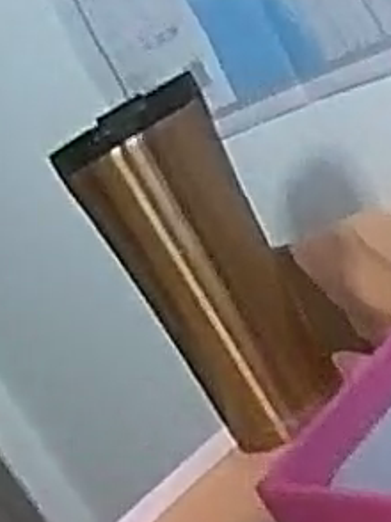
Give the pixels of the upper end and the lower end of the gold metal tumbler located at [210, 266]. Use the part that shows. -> [108, 111] and [315, 421]
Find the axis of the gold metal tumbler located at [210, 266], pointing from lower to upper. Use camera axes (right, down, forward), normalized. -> x=-0.55, y=-0.79, z=-0.29
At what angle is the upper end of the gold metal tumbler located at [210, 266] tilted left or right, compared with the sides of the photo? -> left by 34°
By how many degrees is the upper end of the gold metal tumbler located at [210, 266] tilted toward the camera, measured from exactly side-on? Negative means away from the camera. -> 18
